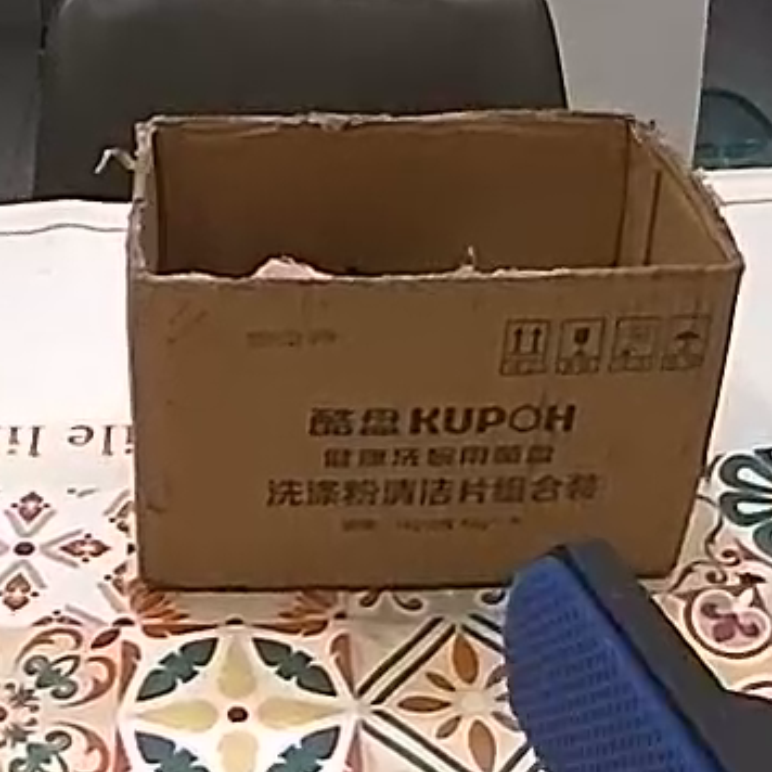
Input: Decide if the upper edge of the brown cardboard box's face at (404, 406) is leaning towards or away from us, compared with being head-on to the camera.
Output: Towards us.
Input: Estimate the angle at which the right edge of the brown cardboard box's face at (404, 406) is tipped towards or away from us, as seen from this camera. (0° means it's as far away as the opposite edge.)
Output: 7 degrees away from us.
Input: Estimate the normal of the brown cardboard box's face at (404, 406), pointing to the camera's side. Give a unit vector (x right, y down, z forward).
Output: (0.09, 0.57, -0.82)
